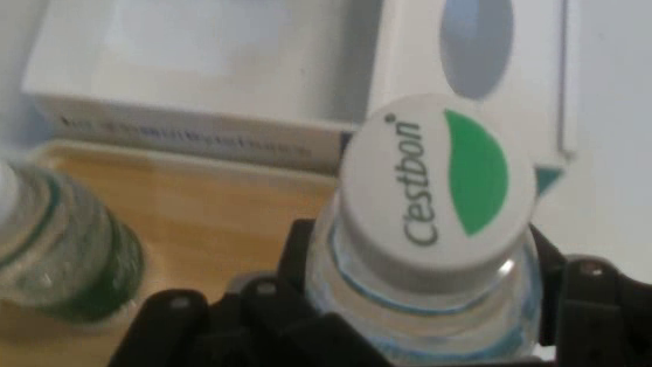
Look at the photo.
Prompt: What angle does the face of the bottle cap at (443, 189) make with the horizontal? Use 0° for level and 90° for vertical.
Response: 15°

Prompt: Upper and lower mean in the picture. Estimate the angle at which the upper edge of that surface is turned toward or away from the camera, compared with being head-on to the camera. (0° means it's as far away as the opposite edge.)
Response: 33° away from the camera

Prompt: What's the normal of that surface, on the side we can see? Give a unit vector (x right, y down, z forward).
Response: (0.02, -0.55, -0.84)

